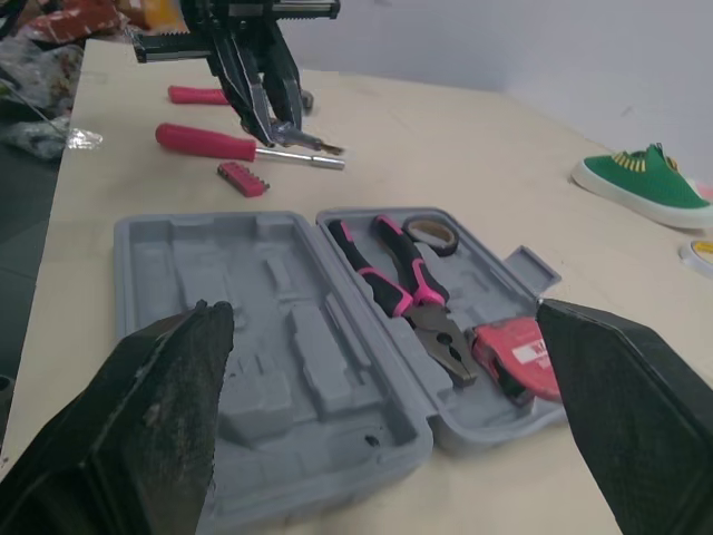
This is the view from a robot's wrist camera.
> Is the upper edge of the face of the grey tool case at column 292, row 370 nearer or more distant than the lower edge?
More distant.
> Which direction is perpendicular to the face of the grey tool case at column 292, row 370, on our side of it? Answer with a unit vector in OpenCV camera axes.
[0.10, -0.78, -0.61]
